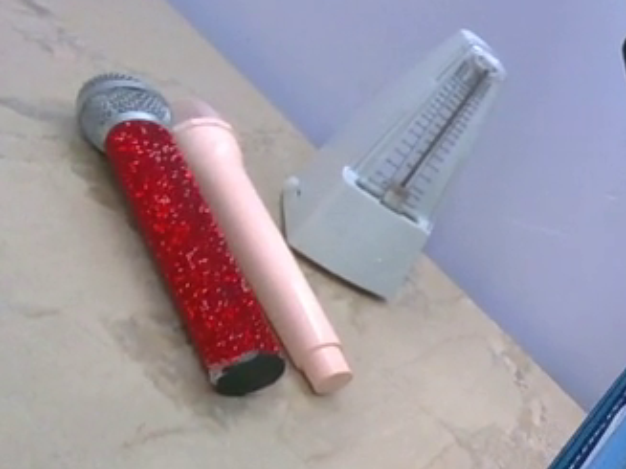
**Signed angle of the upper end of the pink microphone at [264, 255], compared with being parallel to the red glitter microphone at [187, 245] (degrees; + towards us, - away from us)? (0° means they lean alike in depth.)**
6

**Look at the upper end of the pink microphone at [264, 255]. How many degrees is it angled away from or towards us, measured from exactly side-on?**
away from us by 33 deg

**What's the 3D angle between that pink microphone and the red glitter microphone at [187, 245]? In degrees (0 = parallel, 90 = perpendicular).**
6 deg

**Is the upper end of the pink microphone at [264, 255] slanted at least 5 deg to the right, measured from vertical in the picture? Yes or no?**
no

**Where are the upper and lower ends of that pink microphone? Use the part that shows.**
[182, 101] and [336, 390]

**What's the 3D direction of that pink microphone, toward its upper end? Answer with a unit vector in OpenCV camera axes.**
(-0.38, -0.76, 0.53)

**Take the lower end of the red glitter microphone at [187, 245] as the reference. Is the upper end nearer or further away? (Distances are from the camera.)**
further away

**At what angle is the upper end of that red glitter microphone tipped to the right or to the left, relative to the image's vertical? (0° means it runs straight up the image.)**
to the left by 26 deg

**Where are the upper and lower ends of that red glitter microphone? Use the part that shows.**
[104, 75] and [257, 390]

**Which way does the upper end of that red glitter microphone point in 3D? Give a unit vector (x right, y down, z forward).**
(-0.35, -0.70, 0.63)

